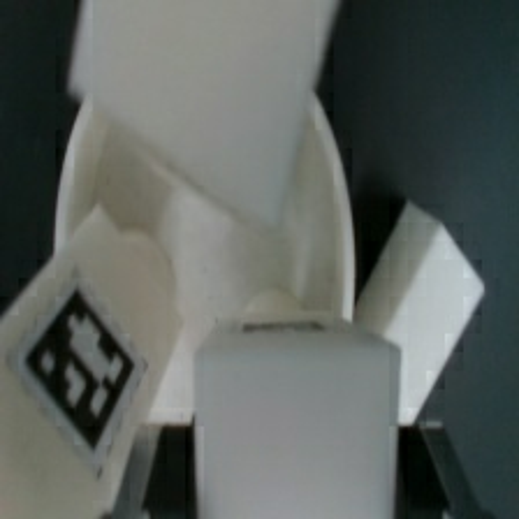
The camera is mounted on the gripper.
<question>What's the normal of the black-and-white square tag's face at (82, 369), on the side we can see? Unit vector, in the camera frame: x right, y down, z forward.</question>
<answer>x=0.68, y=-0.60, z=-0.42</answer>
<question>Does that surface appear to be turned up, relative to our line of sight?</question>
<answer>Yes</answer>
